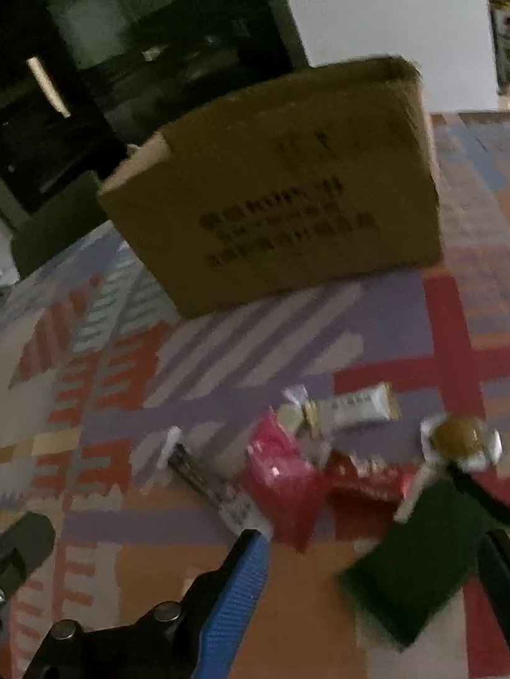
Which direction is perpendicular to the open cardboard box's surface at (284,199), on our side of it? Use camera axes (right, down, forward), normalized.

(-0.12, 0.77, -0.63)

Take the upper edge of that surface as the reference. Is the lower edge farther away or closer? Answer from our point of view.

farther away

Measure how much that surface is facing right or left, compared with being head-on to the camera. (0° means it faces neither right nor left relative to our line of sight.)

8 degrees left

